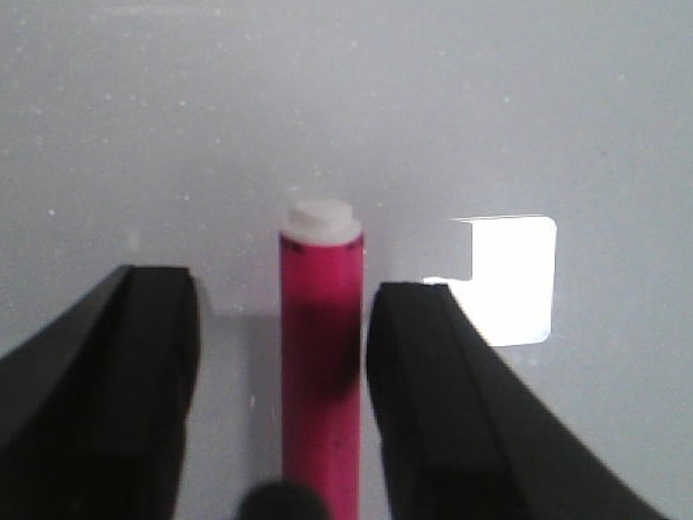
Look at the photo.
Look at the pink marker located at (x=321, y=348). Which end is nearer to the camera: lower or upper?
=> Upper.
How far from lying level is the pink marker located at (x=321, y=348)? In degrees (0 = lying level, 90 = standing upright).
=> 0 degrees.
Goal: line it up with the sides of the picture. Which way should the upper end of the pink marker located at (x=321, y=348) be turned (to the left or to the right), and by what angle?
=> 0 degrees.
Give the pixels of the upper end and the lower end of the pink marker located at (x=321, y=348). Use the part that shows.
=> (x=322, y=199) and (x=320, y=519)
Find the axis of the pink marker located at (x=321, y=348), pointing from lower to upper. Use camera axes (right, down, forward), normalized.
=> (0.02, -0.95, -0.32)
